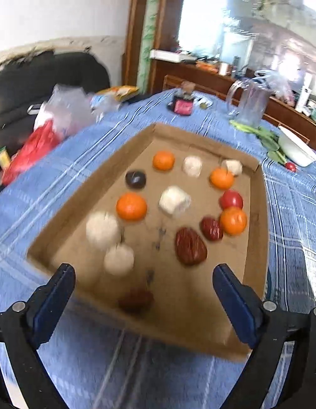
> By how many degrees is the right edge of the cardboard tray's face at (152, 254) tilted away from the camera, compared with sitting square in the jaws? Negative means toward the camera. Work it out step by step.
Normal (right, down, forward): [0.16, -0.67, -0.73]
Line between the fingertips: [1.00, 0.01, 0.08]
Result: 6
